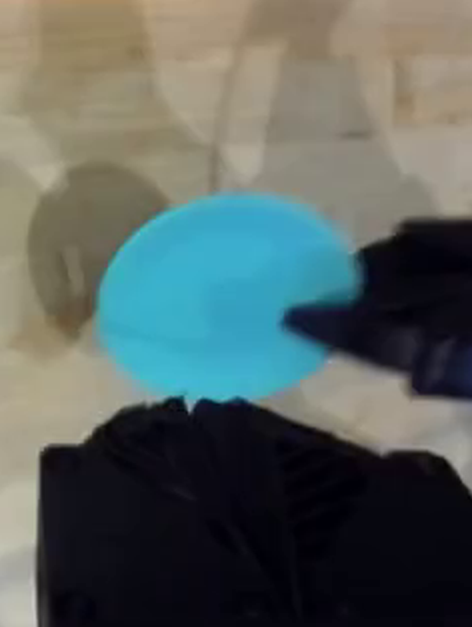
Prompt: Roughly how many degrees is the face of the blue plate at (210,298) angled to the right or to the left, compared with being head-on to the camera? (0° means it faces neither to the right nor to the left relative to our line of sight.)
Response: Right by 6 degrees.

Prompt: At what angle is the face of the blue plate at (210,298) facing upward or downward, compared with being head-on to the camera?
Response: Down by 30 degrees.

